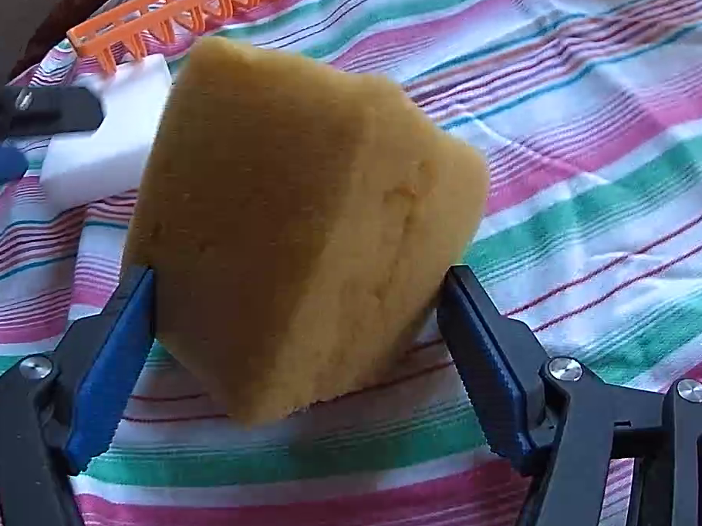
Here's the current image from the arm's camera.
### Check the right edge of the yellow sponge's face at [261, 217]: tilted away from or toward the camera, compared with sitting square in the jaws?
Toward the camera.

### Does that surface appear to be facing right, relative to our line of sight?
No.

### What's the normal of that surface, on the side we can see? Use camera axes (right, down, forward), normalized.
(-0.43, 0.14, -0.89)

